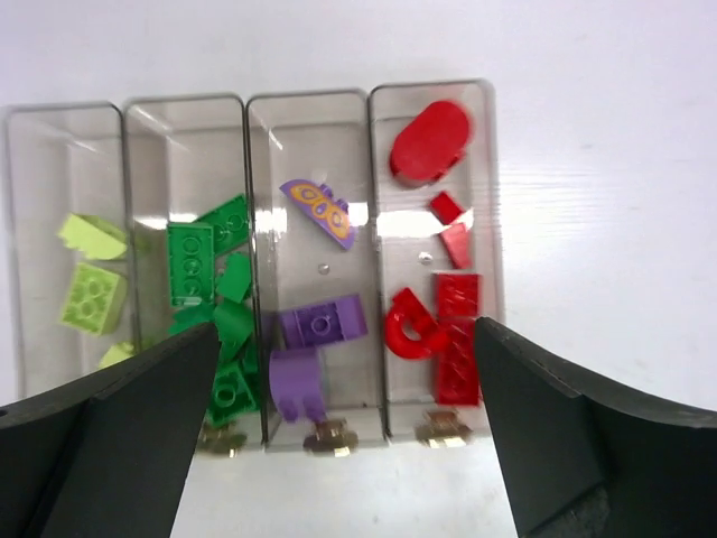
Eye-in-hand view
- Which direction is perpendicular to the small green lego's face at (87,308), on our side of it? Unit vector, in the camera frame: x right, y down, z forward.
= (0.01, 0.05, -1.00)
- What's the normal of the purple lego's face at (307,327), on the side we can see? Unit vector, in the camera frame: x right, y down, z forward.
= (-0.02, -0.02, -1.00)
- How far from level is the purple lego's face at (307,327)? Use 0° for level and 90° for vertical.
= 2°
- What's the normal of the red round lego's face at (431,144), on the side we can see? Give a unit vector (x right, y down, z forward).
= (-0.01, 0.06, -1.00)
